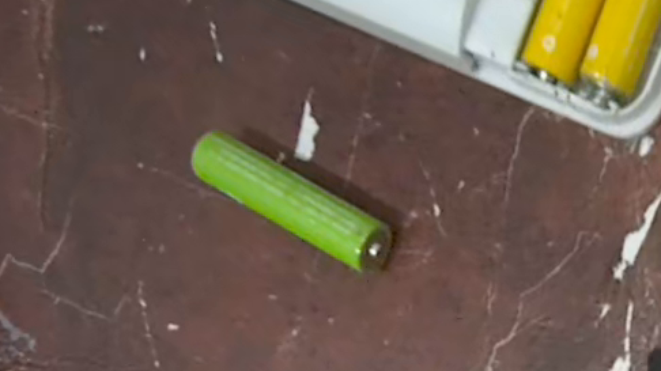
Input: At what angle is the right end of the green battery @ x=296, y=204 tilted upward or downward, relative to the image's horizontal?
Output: down by 30°
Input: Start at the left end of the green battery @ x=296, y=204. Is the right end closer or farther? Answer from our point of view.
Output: closer
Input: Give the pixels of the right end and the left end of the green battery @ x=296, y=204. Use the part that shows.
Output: x=389, y=258 and x=195, y=145
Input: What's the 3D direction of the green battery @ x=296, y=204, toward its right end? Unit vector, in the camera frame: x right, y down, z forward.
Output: [0.74, 0.39, -0.55]
